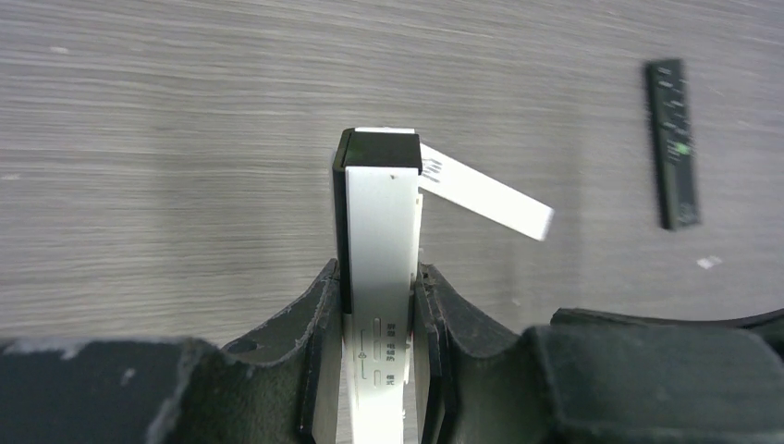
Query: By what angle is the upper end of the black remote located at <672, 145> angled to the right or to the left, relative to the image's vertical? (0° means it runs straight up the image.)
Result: 6° to the left
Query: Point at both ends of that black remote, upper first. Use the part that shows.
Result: <663, 58> and <681, 229>
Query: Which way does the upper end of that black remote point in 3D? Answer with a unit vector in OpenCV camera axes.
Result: (-0.17, -0.98, -0.09)
